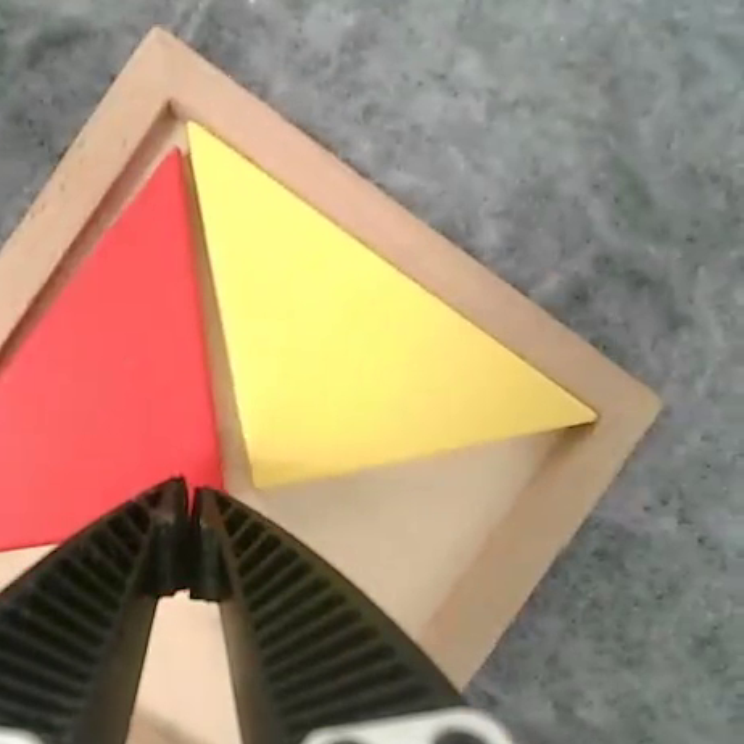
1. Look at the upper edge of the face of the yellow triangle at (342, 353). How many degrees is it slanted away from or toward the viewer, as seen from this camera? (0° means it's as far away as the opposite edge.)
Toward by 1 degree.
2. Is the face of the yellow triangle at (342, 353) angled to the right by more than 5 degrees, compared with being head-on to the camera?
Yes.
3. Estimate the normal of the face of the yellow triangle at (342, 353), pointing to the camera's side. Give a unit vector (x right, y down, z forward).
(0.28, 0.05, -0.96)
